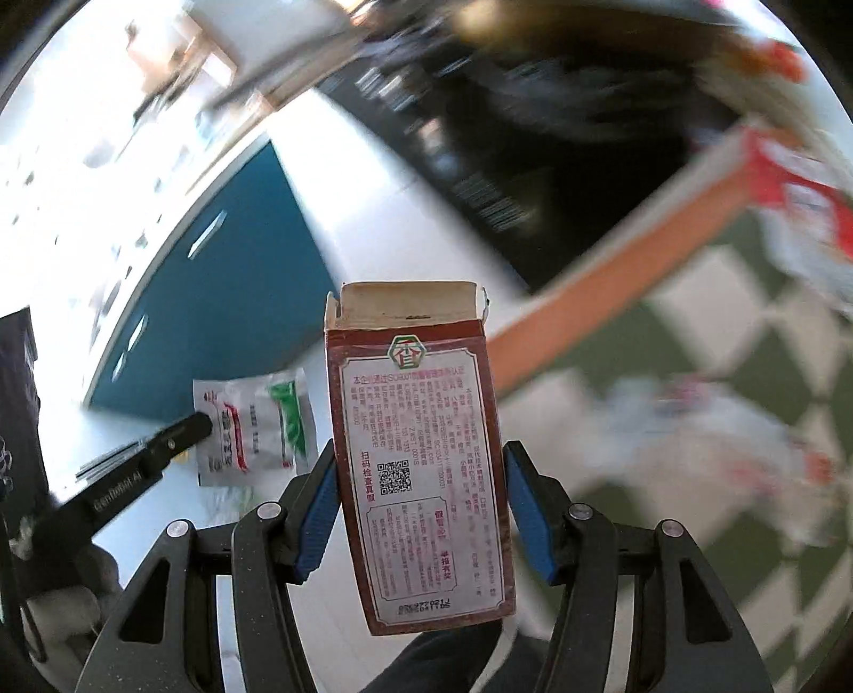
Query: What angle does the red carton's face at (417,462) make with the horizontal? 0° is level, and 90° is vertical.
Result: 31°
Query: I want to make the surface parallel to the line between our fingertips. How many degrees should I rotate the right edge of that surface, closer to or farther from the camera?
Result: turn it 7° closer to the camera
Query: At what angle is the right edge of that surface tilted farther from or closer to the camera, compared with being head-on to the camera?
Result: 5° farther from the camera
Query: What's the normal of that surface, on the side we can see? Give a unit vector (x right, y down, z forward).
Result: (0.12, -0.30, -0.95)
